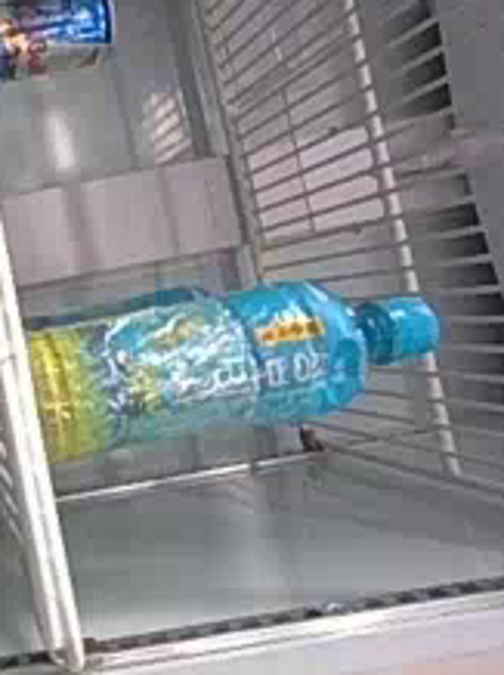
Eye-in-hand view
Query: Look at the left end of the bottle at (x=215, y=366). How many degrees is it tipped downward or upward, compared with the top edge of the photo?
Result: 11° down
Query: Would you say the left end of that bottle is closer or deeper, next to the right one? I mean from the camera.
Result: closer
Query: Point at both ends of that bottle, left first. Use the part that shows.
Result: (x=36, y=399) and (x=439, y=324)
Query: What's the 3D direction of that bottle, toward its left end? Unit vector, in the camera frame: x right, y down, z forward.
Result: (-0.88, 0.19, -0.44)
